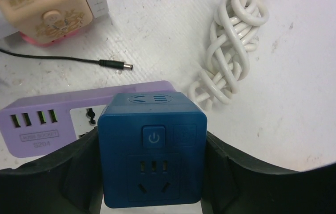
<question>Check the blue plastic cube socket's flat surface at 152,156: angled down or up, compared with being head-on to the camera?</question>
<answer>Down</answer>
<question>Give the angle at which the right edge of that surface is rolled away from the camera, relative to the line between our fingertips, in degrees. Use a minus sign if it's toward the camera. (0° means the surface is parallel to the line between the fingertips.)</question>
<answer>3</answer>
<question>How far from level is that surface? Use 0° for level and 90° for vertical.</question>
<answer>10°</answer>
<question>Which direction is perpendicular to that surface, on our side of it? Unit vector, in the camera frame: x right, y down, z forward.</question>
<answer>[0.13, 0.20, -0.97]</answer>
